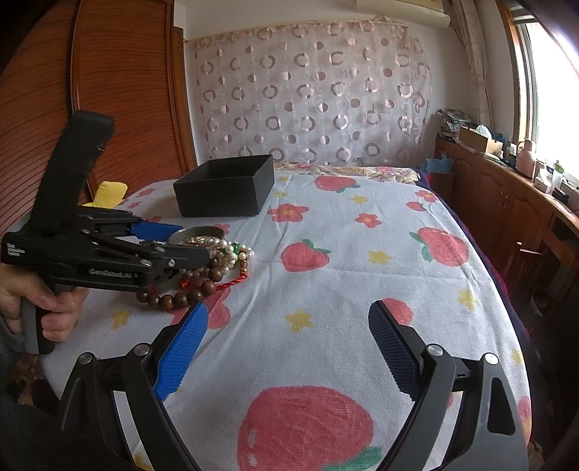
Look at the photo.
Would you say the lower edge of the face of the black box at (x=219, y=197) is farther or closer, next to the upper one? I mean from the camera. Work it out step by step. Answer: Normal (right, down, forward): (-0.12, 0.56, -0.82)
Result: Farther.
